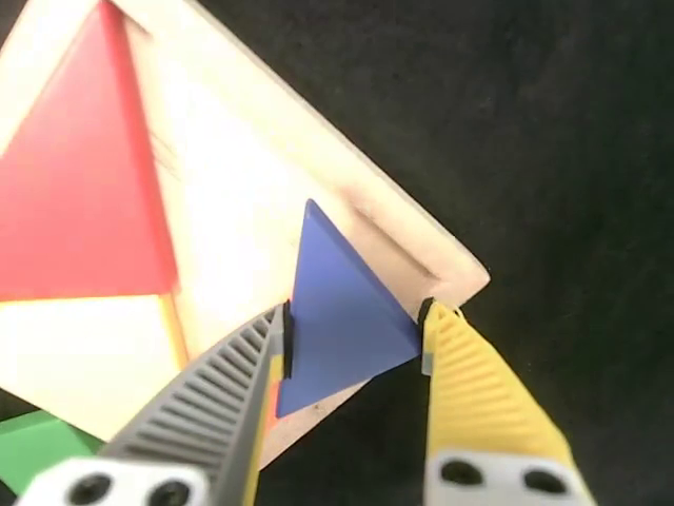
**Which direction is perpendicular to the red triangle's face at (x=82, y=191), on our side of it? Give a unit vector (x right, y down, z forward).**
[0.06, 0.43, -0.90]

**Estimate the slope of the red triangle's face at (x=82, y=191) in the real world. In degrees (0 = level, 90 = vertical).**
1 degree

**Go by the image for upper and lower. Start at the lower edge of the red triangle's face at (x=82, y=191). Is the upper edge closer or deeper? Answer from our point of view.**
closer

